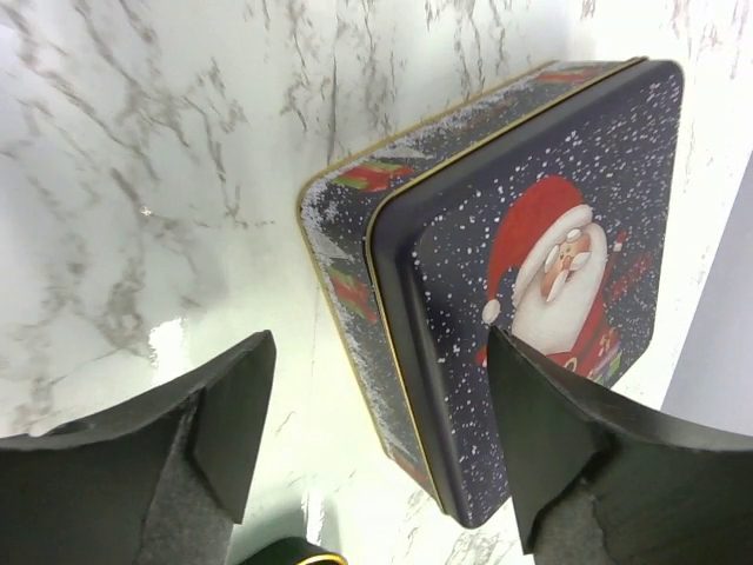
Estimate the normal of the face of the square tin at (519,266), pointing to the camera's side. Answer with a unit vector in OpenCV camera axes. x=0.59, y=0.31, z=-0.74
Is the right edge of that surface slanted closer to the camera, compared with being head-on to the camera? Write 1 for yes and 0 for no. 0
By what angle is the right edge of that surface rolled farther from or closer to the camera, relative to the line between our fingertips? farther by 37°
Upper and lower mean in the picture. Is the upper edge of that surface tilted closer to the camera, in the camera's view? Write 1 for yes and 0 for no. 1
